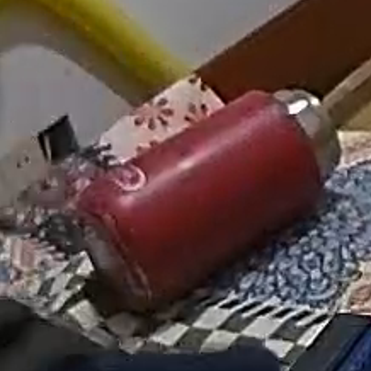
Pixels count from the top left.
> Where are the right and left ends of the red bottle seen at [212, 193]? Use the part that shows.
[330, 120] and [96, 268]
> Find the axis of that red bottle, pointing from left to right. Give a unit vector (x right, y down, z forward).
[0.80, -0.47, 0.37]
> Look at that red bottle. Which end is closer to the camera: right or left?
the left end
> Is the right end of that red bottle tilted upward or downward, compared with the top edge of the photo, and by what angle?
upward by 32°
